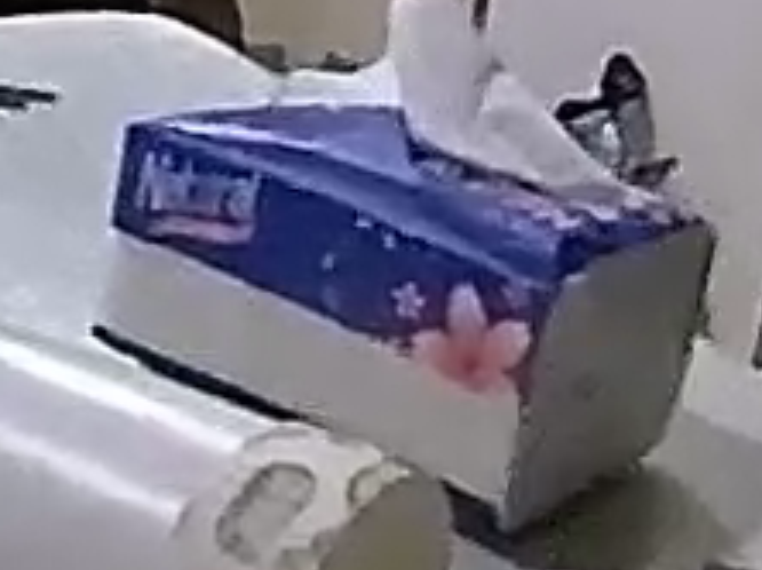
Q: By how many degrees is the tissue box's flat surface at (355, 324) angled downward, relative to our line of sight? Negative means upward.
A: 7
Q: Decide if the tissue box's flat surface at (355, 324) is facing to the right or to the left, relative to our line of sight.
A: Left.
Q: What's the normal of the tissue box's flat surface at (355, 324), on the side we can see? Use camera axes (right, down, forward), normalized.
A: (-0.52, 0.10, -0.85)
